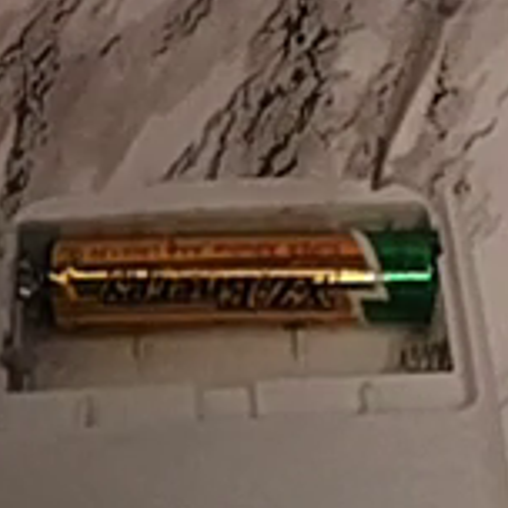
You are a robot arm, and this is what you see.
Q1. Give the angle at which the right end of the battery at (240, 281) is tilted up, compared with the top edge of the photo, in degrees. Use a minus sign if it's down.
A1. 2

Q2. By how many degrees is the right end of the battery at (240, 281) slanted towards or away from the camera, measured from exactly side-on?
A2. 3° towards.

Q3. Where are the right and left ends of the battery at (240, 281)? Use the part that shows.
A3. (436, 275) and (45, 291)

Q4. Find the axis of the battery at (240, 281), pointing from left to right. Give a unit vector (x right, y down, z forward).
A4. (1.00, -0.04, -0.04)

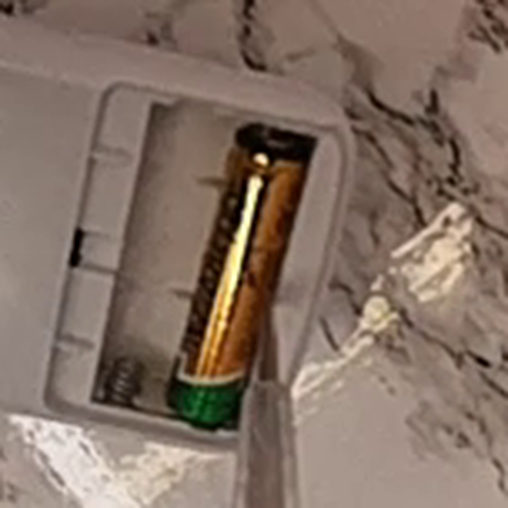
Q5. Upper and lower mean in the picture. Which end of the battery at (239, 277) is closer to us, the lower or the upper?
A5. Upper.

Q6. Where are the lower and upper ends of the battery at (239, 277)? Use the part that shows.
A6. (197, 426) and (281, 128)

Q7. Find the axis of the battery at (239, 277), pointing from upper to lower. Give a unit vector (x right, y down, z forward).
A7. (-0.26, 0.91, 0.33)

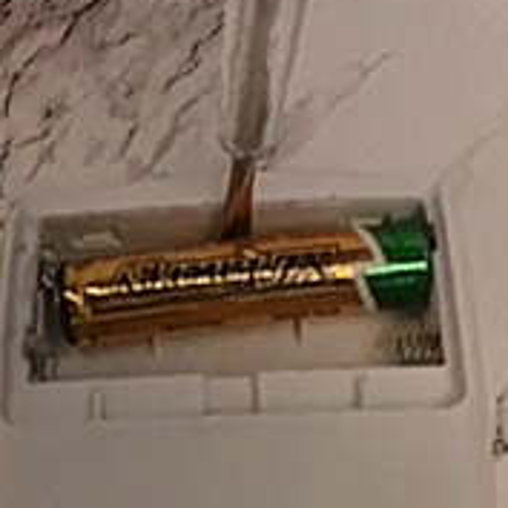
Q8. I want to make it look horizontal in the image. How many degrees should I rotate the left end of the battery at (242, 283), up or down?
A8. Turn it 8° up.

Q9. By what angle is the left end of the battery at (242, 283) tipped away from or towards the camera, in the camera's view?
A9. 2° towards.

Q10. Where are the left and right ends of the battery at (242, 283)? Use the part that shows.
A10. (49, 313) and (437, 261)

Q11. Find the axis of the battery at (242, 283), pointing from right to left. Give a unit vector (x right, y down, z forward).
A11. (-0.99, 0.13, -0.05)

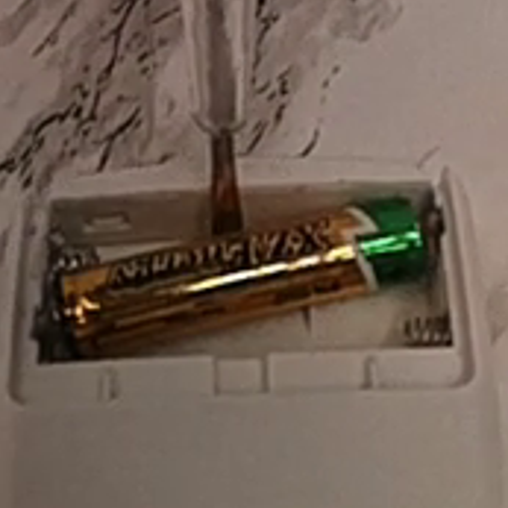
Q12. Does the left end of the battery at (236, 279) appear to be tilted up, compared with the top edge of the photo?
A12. Nope.

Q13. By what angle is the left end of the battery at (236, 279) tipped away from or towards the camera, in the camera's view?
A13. 6° towards.

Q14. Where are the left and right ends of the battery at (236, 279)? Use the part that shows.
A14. (40, 331) and (434, 234)

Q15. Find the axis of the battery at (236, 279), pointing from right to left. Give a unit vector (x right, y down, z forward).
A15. (-0.96, 0.23, -0.13)

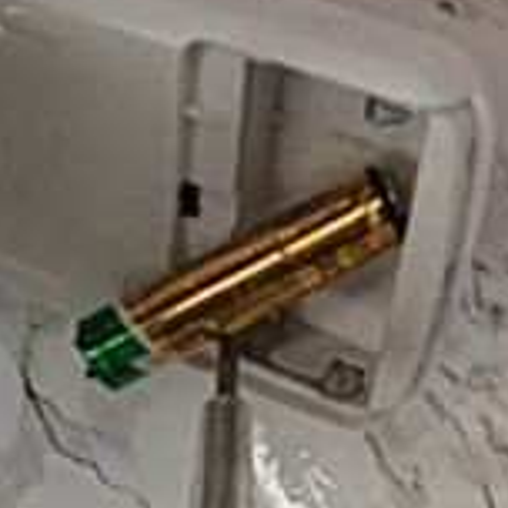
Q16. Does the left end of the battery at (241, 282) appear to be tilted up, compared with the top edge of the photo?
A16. Nope.

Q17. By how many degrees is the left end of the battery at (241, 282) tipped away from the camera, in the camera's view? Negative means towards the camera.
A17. 13

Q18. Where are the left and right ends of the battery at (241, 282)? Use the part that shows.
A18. (83, 362) and (399, 201)

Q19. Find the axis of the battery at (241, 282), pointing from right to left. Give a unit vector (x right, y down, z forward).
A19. (-0.87, 0.45, 0.21)

